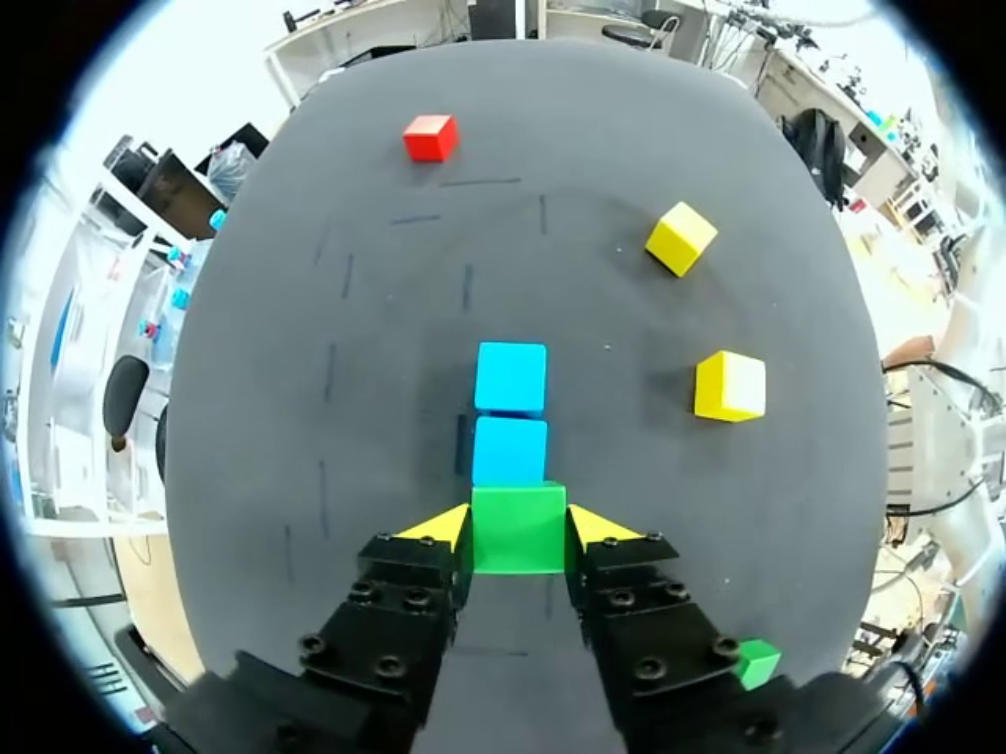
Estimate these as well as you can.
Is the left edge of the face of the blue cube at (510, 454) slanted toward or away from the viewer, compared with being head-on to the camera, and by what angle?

away by 3°

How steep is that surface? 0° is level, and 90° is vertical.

1°

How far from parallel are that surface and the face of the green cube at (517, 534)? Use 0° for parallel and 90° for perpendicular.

2°

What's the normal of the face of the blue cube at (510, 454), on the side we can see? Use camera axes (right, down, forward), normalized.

x=-0.06, y=-0.22, z=-0.97

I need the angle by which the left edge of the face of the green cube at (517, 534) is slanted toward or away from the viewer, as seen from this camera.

away by 1°

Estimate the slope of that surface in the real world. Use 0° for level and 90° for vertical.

1°

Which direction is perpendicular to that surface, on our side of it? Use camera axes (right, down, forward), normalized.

x=-0.06, y=-0.25, z=-0.97

